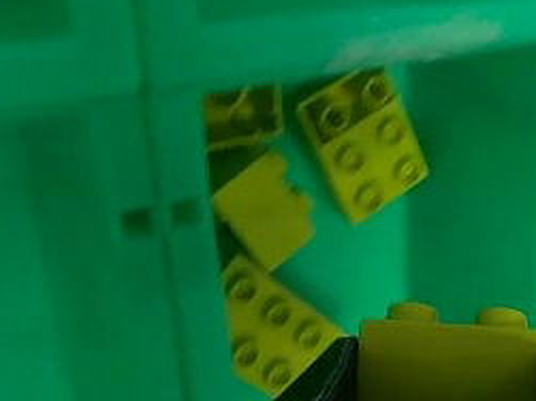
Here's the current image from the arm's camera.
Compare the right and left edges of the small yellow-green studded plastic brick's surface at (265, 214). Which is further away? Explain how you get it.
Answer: Normal (right, down, forward): (0.47, 0.31, -0.83)
Result: The right edge.
